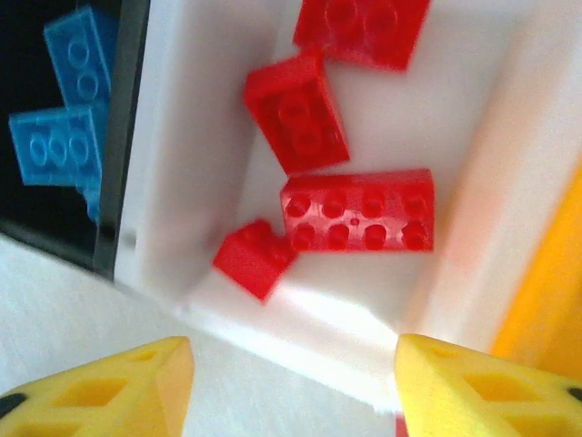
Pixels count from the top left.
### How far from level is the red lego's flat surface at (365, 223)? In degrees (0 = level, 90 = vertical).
4°

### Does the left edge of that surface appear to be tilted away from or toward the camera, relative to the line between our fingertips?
away

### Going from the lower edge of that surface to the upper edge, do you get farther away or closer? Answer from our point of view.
closer

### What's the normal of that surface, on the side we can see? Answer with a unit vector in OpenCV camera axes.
(-0.23, 0.17, -0.96)

